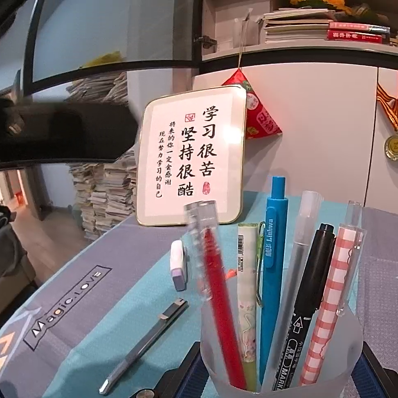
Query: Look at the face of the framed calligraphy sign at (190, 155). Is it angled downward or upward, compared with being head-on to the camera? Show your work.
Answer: Normal (right, down, forward): (-0.35, -0.08, -0.93)
Result: Up
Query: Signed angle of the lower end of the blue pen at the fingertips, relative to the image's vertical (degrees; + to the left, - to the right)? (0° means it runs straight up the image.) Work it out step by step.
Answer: Ends: lower (263, 383); upper (280, 176)
Result: 5
